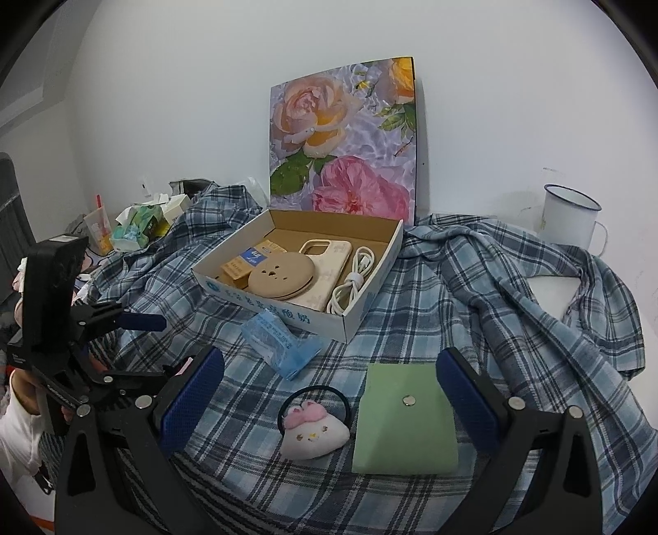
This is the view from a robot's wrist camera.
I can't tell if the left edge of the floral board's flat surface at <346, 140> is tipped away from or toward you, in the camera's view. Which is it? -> away from me
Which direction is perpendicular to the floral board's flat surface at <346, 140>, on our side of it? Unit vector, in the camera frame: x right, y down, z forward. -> x=-0.52, y=0.27, z=-0.81
